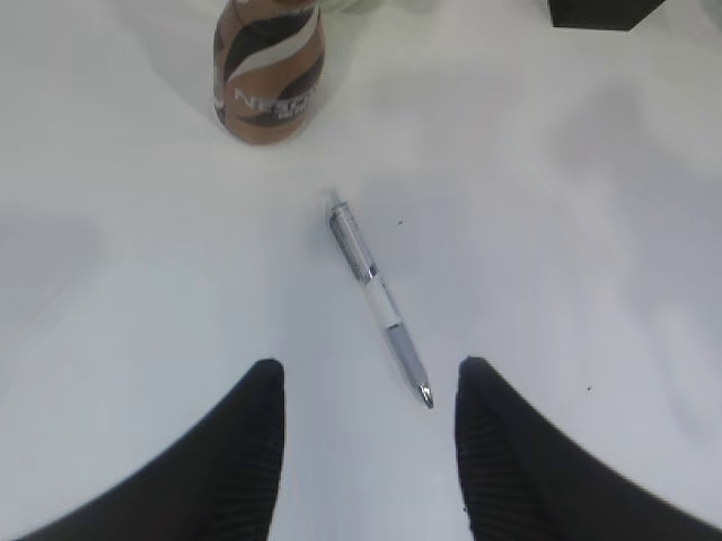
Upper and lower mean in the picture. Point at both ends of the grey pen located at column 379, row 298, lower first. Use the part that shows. column 432, row 407 and column 329, row 194
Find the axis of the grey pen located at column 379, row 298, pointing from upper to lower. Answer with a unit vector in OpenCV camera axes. x=0.44, y=0.90, z=-0.05
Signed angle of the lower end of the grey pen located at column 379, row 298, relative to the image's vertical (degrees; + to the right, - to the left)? 26
